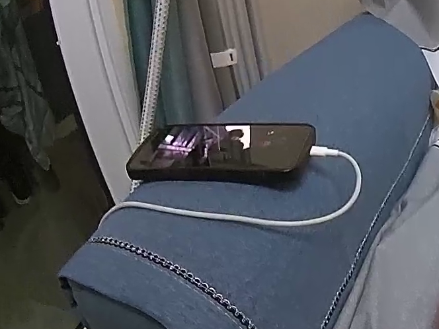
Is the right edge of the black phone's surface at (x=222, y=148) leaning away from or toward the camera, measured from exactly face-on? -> toward
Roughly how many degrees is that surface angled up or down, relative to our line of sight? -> 60 deg up
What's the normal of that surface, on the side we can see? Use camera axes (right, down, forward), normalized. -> x=-0.20, y=-0.83, z=-0.51
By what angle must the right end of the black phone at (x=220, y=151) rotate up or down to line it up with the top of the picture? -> turn it 2 deg down
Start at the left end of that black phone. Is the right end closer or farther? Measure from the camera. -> closer
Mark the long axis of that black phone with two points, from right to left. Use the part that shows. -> (x=315, y=149) and (x=126, y=156)
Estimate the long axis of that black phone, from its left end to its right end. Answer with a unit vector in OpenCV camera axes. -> x=0.93, y=-0.01, z=-0.35
